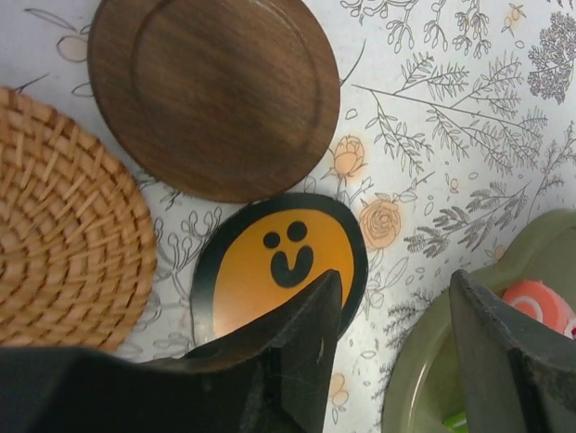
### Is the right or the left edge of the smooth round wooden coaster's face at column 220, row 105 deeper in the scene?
right

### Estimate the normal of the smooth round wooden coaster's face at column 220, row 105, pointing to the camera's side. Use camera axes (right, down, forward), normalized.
x=0.36, y=0.15, z=-0.92

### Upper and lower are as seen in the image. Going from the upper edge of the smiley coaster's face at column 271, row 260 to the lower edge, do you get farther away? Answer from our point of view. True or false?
true

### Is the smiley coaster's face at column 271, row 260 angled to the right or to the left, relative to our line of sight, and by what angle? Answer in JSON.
{"direction": "right", "degrees": 20}

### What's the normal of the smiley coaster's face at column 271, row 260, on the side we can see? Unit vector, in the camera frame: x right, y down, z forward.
x=0.37, y=0.15, z=-0.92

